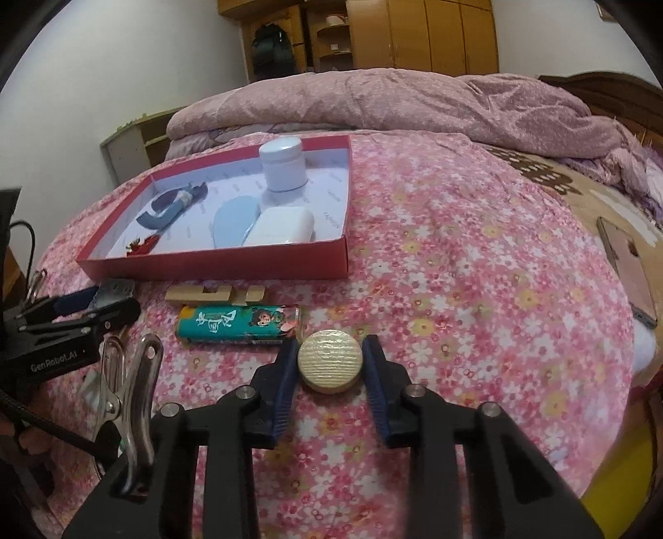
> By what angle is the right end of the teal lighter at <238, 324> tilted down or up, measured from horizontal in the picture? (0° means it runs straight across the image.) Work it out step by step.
Ends: right <300, 323>; left <176, 324>
Result: 0°
